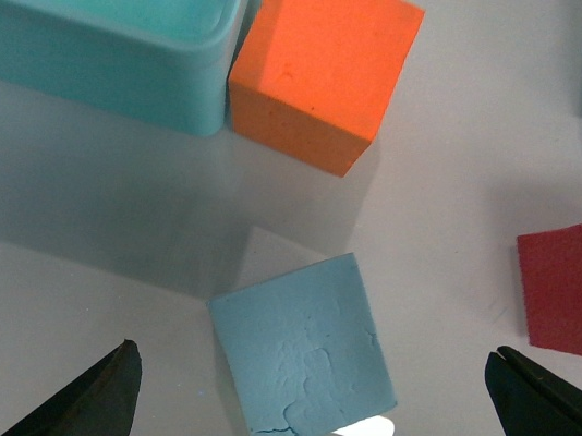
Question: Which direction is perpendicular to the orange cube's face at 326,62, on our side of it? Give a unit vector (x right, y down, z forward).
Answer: (0.12, -0.14, -0.98)

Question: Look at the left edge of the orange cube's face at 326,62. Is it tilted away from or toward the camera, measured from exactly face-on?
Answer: Toward

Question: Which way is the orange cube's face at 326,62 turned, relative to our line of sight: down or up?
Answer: Up

